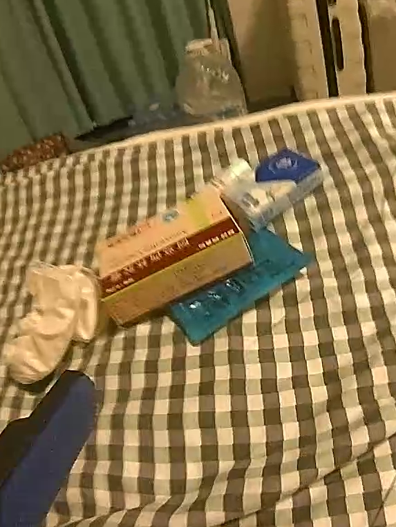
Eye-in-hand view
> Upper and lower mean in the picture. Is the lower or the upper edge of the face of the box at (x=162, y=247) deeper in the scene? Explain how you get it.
Normal (right, down, forward): (-0.37, -0.70, -0.61)
Result: Upper.
